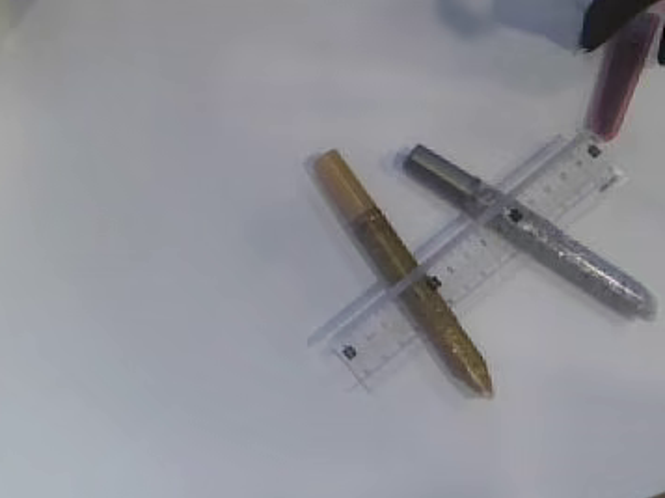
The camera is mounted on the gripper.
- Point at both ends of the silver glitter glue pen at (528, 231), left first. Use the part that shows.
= (410, 152) and (654, 315)
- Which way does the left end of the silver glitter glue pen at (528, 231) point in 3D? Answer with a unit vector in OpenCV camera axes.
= x=-0.81, y=-0.58, z=-0.07
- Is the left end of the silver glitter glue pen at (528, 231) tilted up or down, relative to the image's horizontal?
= up
